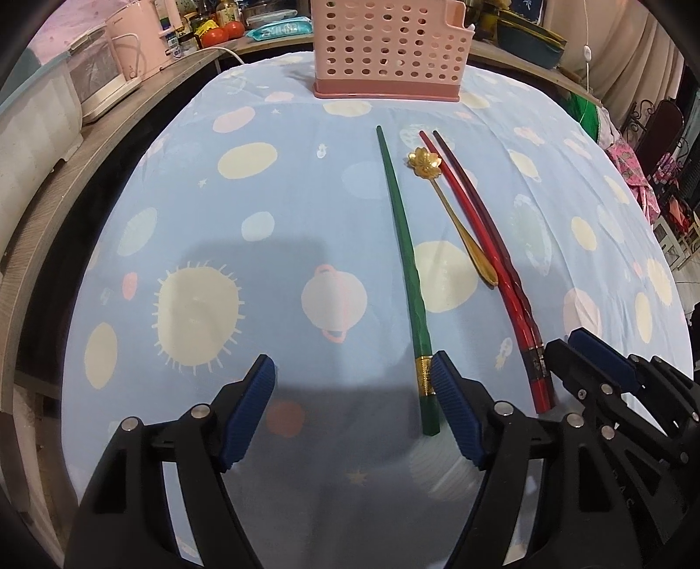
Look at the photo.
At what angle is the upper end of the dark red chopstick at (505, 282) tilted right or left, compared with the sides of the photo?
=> Left by 23°.
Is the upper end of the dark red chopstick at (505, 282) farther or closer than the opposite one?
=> Farther.
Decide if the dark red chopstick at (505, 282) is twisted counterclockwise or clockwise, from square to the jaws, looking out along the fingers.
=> Counterclockwise.
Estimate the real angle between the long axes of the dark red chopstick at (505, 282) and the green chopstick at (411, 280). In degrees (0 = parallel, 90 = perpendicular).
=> 8°.
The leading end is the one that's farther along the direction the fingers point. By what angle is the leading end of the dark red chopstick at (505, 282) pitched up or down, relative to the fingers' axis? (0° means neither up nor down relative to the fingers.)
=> Up by 47°.
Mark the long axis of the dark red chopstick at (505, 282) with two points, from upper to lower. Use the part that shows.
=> (440, 161) and (546, 411)
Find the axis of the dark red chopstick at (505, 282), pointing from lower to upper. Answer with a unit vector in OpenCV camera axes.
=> (-0.18, -0.87, 0.45)
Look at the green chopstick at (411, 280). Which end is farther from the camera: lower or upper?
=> Upper.
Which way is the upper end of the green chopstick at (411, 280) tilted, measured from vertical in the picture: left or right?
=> Left.
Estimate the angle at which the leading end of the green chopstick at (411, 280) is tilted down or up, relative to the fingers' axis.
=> Up by 48°.
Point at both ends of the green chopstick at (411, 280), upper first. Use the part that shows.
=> (378, 126) and (430, 436)
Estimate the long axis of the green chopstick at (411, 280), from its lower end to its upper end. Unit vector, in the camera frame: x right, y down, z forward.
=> (-0.05, -0.89, 0.45)
